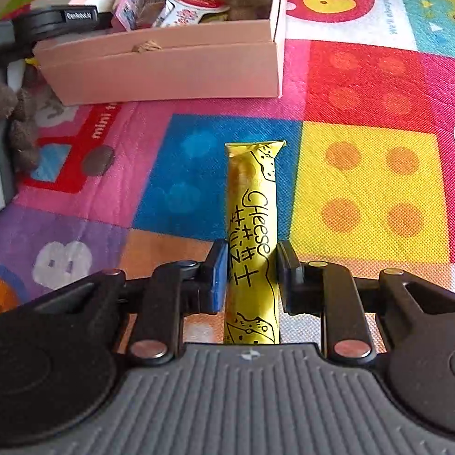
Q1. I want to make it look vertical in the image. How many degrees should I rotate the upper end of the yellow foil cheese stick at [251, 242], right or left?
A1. 0 degrees

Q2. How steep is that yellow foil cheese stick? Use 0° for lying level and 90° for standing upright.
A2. 5 degrees

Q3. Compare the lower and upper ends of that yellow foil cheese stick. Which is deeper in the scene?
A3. upper

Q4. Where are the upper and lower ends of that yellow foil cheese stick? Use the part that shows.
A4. [251, 140] and [250, 344]

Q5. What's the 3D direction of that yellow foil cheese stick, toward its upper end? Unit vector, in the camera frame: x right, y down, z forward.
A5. x=0.03, y=-0.96, z=0.29

